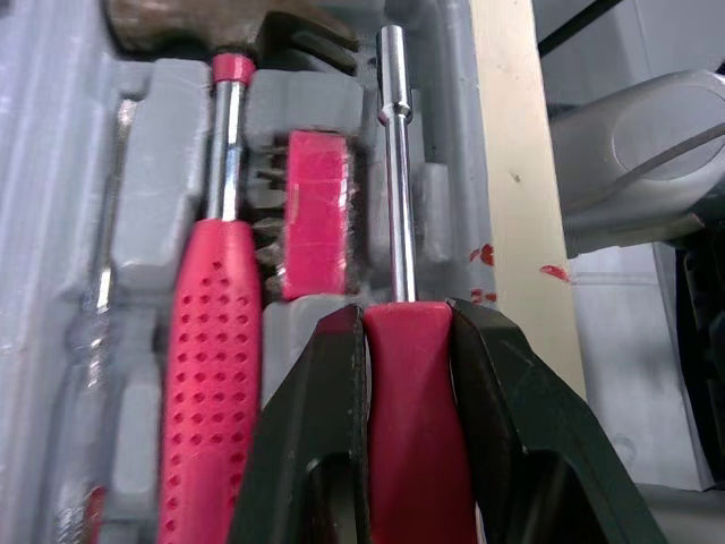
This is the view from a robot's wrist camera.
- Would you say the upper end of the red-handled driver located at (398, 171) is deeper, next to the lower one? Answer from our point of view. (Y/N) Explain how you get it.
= Ends: upper (391, 25); lower (404, 301)
Axis, lower to upper (right, down, forward): [-0.03, -0.98, 0.21]
Result: Y
